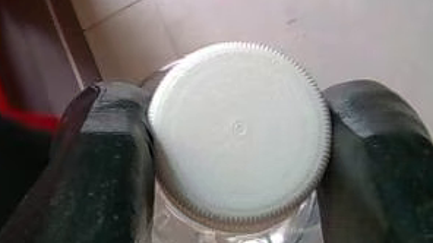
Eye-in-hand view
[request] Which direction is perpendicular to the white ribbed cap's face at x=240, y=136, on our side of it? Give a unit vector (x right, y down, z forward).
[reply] x=-0.05, y=-0.20, z=-0.98
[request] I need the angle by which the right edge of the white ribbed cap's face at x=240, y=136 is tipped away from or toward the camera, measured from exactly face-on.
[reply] 1 degree toward
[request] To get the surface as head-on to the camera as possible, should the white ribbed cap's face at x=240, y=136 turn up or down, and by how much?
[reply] turn it 10 degrees down
